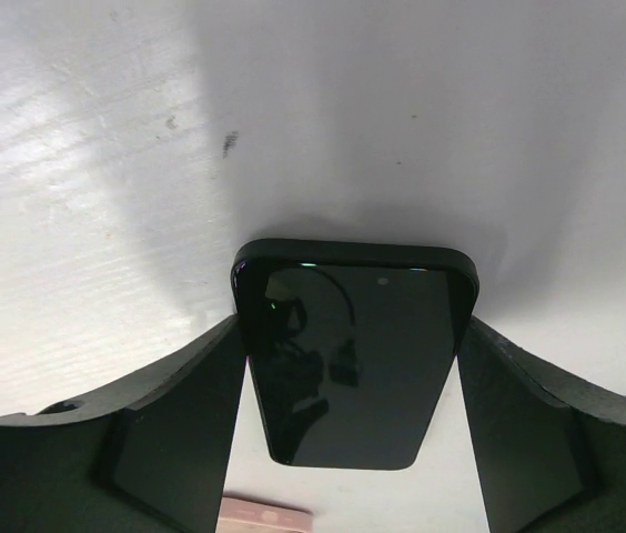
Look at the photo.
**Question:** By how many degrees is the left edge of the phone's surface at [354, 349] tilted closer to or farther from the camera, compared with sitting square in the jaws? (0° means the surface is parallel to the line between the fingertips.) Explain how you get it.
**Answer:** Normal (right, down, forward): (-0.09, 0.66, -0.75)
Line between the fingertips: (0.99, 0.00, -0.11)
Result: 1° farther

